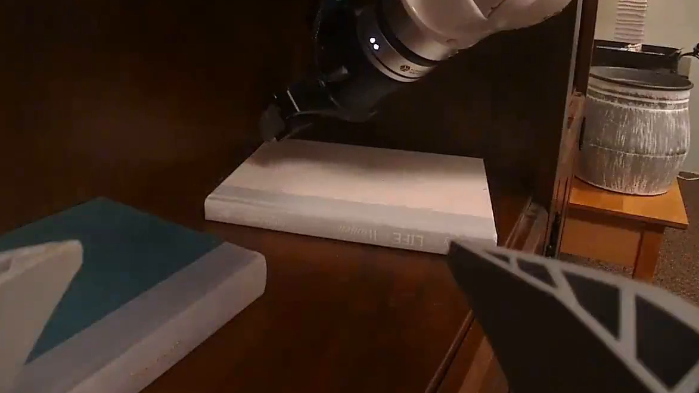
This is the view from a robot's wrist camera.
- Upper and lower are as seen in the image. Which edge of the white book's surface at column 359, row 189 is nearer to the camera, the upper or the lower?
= lower
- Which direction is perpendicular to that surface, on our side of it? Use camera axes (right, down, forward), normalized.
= [0.06, -0.91, -0.40]
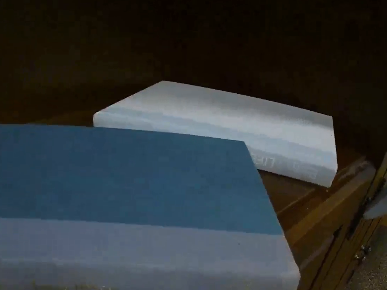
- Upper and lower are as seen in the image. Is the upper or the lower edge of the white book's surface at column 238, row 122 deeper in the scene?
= upper
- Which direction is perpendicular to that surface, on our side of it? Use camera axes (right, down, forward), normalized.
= [0.12, -0.93, -0.35]
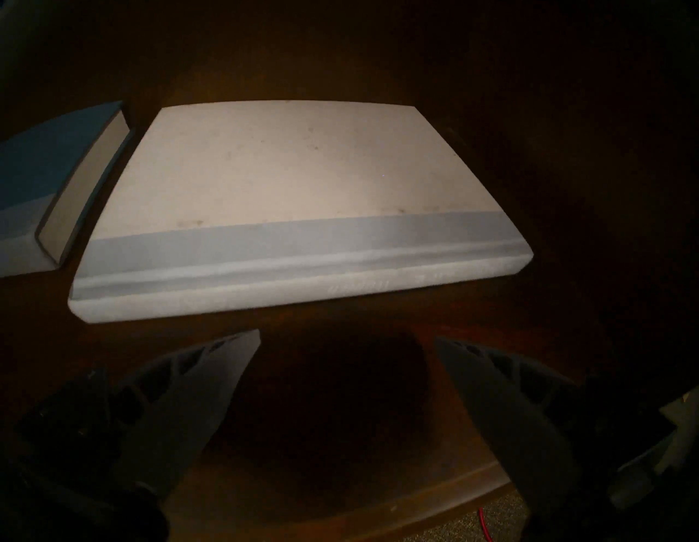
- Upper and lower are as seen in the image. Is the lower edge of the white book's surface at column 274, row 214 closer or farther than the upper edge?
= closer
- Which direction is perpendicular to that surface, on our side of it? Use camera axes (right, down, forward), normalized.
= [0.13, -0.58, -0.80]
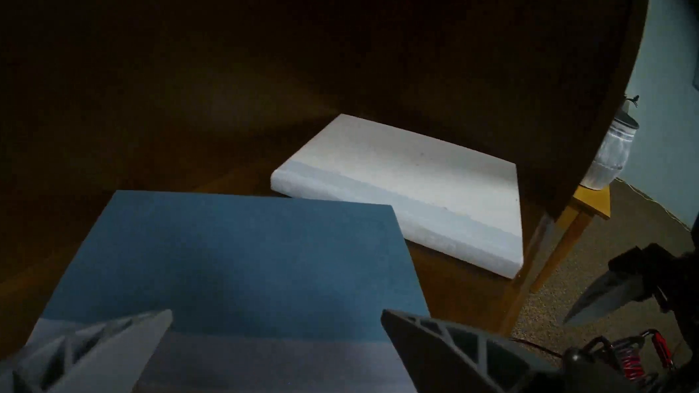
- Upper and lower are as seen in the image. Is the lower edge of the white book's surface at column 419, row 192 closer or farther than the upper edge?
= closer
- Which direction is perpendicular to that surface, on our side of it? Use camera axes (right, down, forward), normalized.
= [0.17, -0.80, -0.58]
